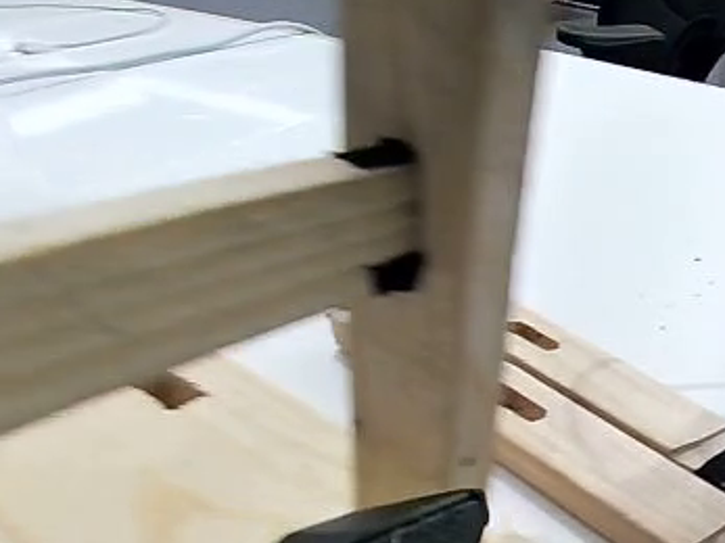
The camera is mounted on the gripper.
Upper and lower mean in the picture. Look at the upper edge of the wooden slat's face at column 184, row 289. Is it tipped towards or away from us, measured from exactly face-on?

towards

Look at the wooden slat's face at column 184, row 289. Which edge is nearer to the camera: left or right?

left

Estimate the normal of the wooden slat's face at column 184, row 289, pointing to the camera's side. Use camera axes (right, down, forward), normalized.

x=0.58, y=0.27, z=-0.77

